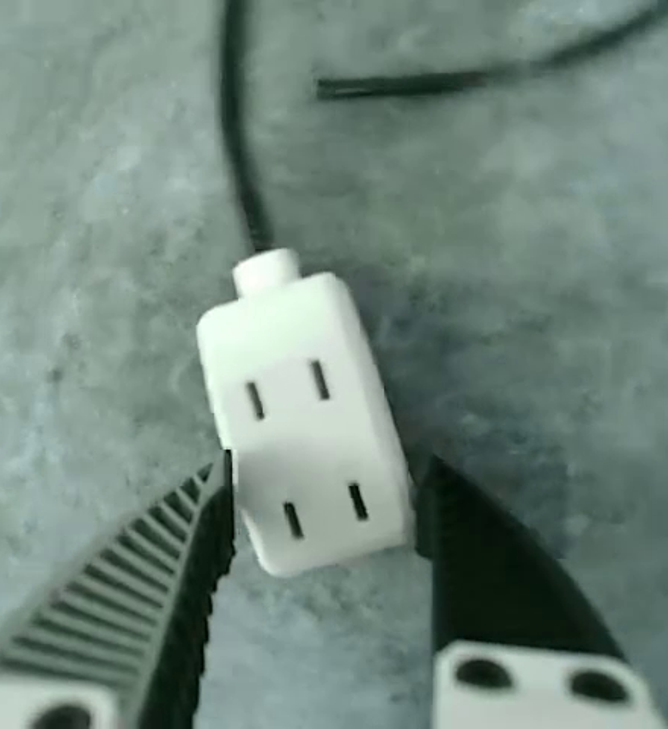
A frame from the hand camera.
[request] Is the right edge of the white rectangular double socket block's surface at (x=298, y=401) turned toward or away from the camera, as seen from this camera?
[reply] toward
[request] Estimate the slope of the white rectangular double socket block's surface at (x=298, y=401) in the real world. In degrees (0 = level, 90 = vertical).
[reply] 9 degrees
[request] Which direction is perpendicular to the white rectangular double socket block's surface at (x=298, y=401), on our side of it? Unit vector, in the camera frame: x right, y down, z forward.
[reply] (-0.21, -0.12, -0.97)
